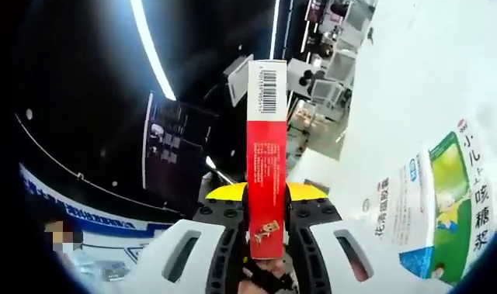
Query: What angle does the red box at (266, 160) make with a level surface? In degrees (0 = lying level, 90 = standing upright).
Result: 25 degrees
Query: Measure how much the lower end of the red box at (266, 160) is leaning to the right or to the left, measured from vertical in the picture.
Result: 1 degree left
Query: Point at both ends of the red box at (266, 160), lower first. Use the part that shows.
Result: (265, 258) and (267, 60)
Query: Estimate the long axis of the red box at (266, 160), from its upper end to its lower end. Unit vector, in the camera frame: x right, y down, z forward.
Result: [-0.02, 1.00, 0.00]
